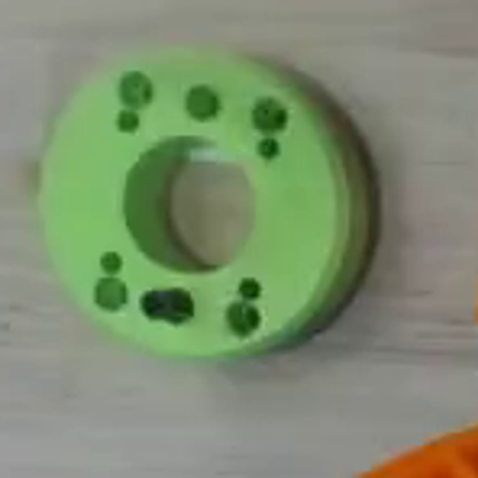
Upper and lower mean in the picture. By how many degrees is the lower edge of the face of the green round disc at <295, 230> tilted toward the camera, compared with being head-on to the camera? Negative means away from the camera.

1

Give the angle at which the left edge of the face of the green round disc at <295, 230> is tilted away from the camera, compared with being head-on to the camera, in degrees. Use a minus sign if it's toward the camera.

25

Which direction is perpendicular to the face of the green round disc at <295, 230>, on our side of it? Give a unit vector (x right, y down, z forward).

(-0.45, -0.01, -0.89)

